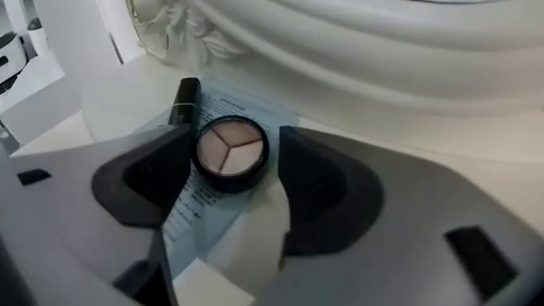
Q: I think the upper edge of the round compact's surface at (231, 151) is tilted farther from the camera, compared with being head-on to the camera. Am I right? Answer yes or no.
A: Yes.
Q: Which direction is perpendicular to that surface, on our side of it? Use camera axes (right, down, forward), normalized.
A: [0.08, -0.28, -0.96]
